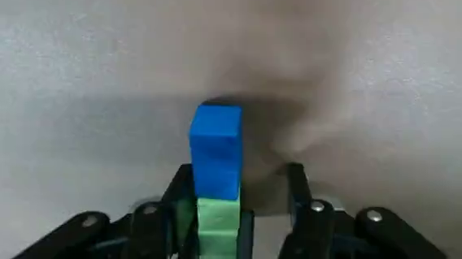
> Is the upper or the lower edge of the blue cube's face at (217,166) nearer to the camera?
Upper.
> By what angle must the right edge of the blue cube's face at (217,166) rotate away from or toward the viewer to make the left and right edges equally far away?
Turn it away from the viewer by 7°.
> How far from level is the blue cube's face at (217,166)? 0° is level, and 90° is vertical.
4°.
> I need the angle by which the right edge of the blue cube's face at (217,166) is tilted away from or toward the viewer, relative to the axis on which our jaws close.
Away by 1°.
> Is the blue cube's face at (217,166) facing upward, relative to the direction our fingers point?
No.
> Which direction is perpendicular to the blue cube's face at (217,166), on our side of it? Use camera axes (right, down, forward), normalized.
(-0.06, 0.61, -0.79)
